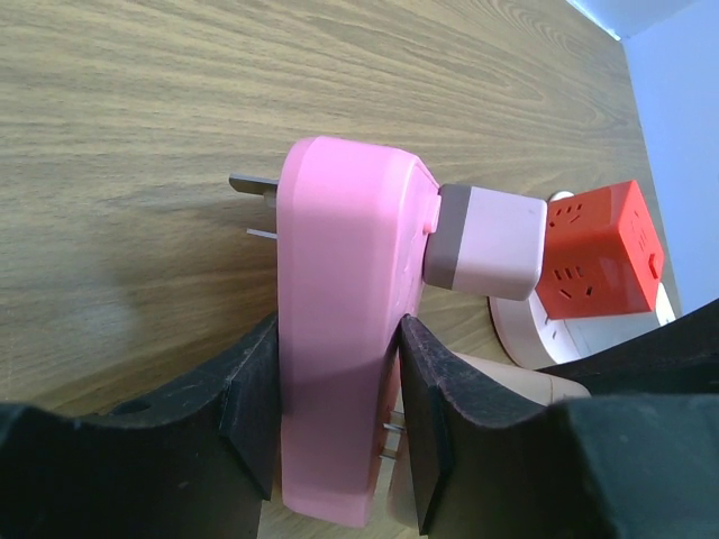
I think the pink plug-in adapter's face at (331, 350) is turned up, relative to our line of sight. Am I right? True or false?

false

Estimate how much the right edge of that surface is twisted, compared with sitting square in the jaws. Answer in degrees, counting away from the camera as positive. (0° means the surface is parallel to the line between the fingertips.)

-10

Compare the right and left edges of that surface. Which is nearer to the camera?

right

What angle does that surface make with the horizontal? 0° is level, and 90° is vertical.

62 deg

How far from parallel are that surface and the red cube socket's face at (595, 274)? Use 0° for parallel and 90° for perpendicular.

29 deg

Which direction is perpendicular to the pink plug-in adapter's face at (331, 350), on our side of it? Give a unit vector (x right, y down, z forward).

x=-0.19, y=0.38, z=-0.91

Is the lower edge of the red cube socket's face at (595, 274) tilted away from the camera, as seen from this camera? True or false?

true

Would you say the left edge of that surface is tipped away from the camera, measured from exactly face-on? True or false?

true

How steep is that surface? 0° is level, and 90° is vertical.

89 deg

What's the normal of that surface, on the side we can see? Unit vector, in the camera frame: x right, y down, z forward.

x=-0.56, y=0.56, z=-0.61

